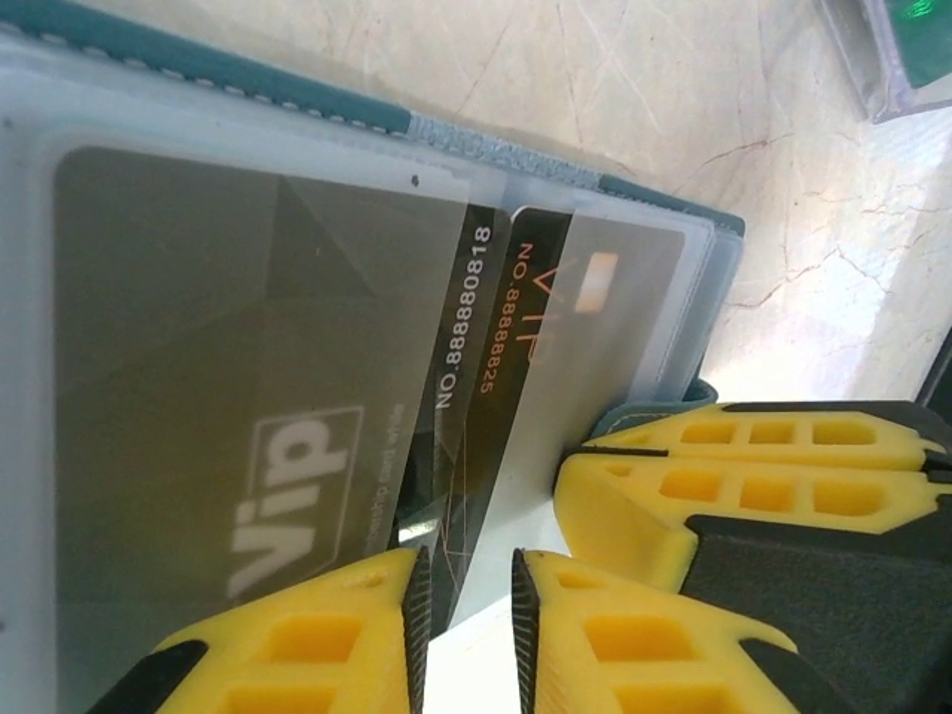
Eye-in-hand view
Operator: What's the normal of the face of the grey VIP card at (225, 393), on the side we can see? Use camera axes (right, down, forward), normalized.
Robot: (0.66, 0.35, -0.66)
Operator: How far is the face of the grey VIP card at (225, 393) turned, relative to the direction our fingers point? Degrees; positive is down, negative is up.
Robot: 2
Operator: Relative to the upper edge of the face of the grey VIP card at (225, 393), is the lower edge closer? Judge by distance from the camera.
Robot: no
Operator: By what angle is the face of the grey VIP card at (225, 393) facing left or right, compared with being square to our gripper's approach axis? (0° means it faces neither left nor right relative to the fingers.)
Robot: 41 degrees right
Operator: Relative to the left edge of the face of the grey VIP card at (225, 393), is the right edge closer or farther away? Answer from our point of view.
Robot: farther away
